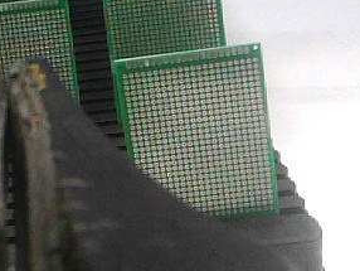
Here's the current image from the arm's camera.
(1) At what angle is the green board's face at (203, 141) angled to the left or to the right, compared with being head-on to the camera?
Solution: 16° right
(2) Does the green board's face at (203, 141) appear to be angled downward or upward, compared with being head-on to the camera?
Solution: down
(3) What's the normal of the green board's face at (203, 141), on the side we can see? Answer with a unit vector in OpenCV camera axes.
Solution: [0.22, 0.43, -0.87]
